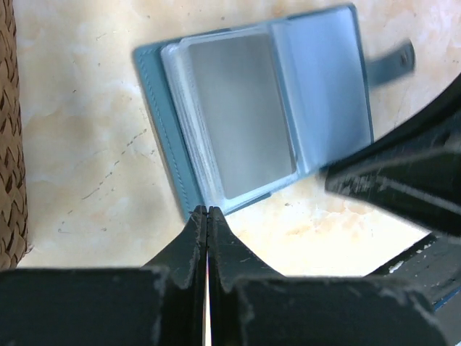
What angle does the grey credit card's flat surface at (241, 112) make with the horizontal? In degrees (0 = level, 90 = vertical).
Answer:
1 deg.
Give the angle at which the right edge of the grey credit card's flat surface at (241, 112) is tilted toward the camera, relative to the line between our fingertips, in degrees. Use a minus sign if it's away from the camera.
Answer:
-23
